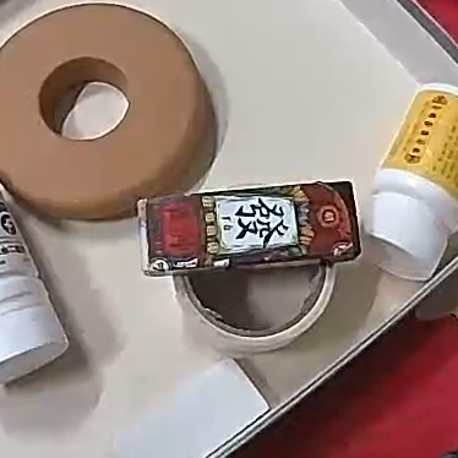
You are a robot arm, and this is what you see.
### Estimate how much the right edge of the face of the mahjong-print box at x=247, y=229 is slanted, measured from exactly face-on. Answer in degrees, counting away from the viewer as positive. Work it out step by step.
Normal (right, down, forward): [0.04, -0.23, -0.97]
Result: 4

